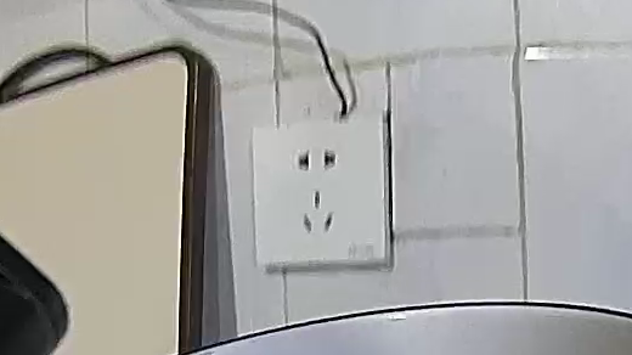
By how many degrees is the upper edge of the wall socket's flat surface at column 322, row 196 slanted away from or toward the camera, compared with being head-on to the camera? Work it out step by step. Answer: Normal (right, down, forward): x=-0.46, y=-0.09, z=-0.88
Result: 4° away from the camera
